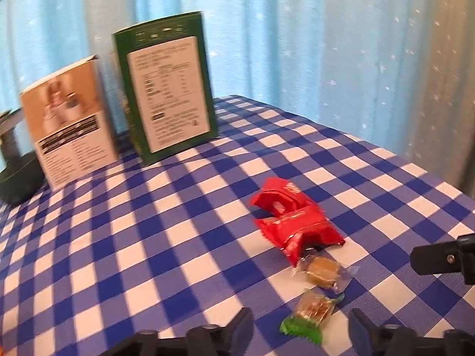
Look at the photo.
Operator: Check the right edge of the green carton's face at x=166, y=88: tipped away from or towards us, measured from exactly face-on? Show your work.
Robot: Normal (right, down, forward): x=0.46, y=0.37, z=-0.80
Result: Away.
